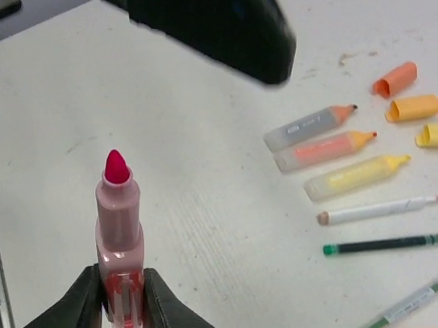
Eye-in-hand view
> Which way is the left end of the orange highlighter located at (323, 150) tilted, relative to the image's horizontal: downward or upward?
down
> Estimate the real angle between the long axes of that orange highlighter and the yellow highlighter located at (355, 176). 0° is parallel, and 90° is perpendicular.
4 degrees
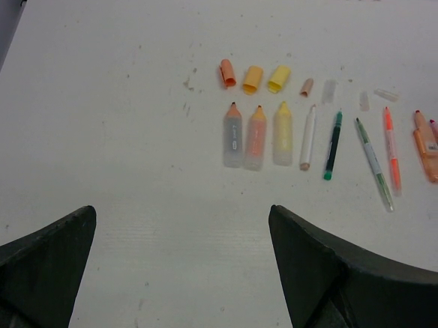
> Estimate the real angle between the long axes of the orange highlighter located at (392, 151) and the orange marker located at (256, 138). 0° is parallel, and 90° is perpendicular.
2 degrees
